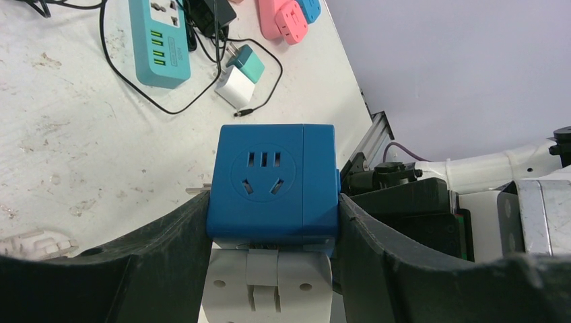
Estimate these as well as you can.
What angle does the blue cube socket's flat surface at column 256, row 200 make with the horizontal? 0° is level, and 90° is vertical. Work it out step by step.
Normal (right, down, forward): [-0.05, -0.50, -0.87]
Up: [0.75, -0.15, -0.64]
Result: 54 degrees.
